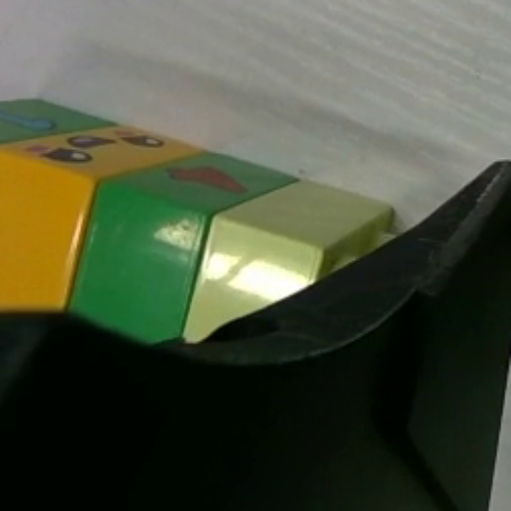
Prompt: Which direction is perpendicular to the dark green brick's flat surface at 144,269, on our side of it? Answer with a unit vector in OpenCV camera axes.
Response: (-0.47, 0.24, -0.85)

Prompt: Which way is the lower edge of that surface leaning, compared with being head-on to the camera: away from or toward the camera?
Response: Away

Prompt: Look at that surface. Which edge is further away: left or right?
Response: The left edge

